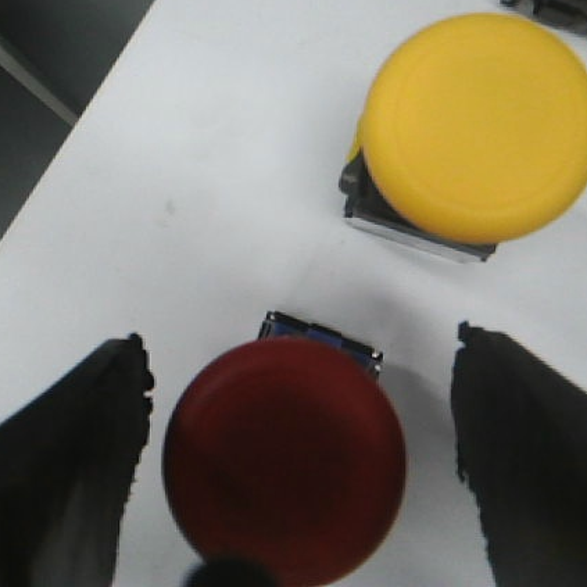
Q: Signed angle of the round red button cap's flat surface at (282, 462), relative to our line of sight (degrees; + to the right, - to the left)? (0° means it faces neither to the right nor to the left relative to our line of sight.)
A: -4
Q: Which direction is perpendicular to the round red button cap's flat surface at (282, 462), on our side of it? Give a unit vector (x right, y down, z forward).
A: [-0.05, -0.03, -1.00]
